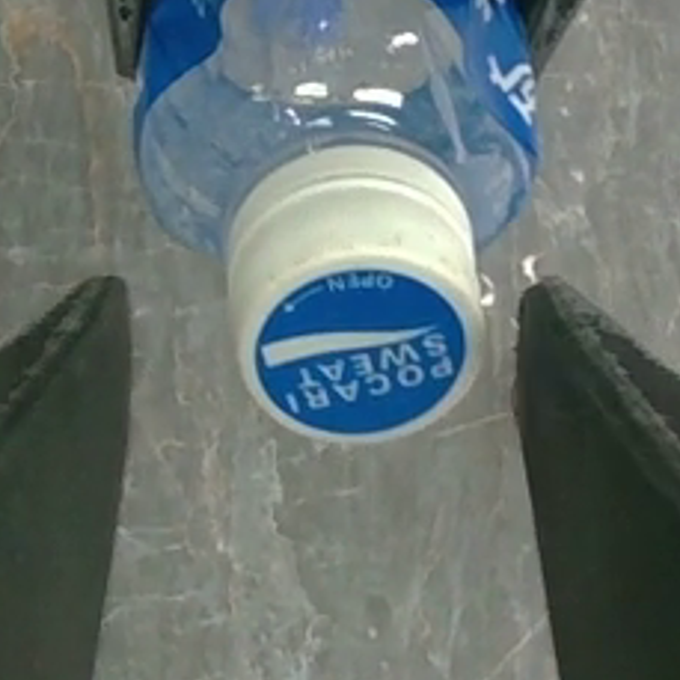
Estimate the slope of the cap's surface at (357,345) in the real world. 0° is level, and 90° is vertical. 44 deg
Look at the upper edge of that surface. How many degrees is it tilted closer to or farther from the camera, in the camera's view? 35 deg closer to the camera
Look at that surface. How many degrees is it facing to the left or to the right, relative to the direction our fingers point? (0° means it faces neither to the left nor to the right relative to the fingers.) 5 deg to the right
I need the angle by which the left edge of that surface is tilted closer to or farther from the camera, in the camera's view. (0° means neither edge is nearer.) 7 deg closer to the camera
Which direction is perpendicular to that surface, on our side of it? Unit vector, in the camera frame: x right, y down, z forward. [0.08, 0.57, -0.82]
